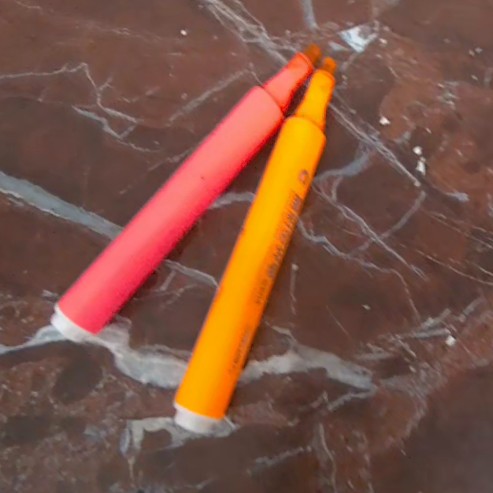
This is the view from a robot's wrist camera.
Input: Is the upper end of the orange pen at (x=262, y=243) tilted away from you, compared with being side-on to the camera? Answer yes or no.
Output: Yes.
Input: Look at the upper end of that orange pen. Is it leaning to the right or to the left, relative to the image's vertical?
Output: To the right.
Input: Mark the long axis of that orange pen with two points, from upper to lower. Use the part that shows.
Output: (x=330, y=59) and (x=192, y=431)
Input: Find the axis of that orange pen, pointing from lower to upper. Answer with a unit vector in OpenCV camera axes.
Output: (0.37, -0.92, 0.15)
